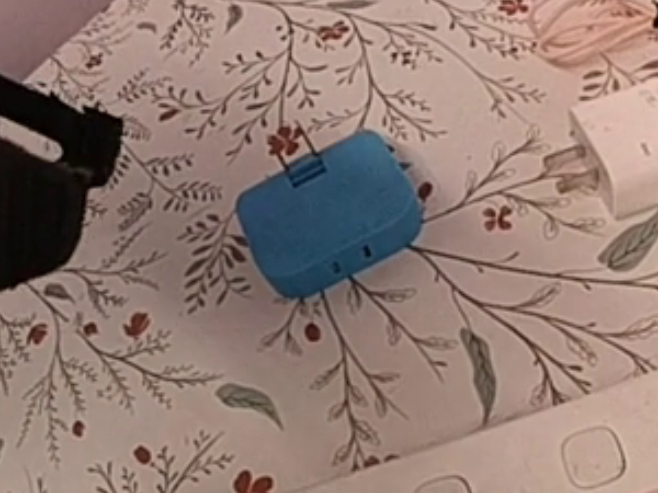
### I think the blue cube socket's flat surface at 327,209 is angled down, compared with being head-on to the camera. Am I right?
no

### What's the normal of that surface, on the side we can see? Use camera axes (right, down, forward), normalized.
[-0.33, -0.55, -0.77]

